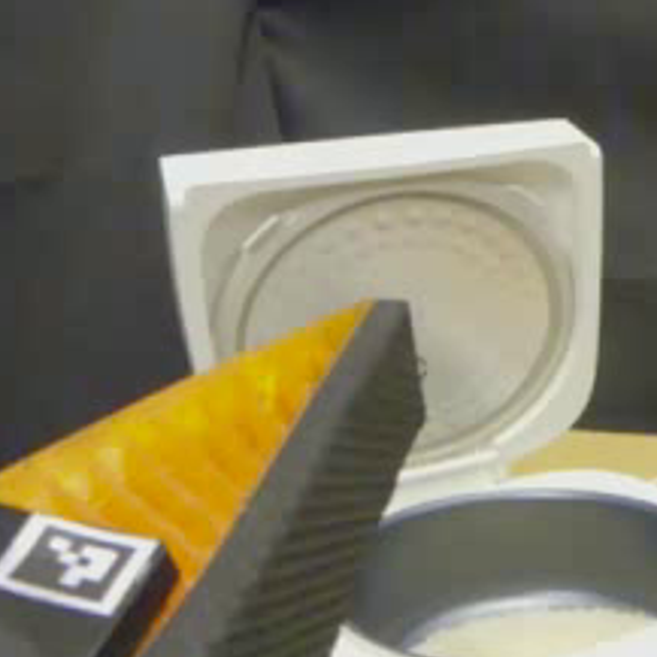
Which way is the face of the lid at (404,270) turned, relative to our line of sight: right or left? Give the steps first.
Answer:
Normal (right, down, forward): [0.29, 0.52, -0.80]
Result: Right.
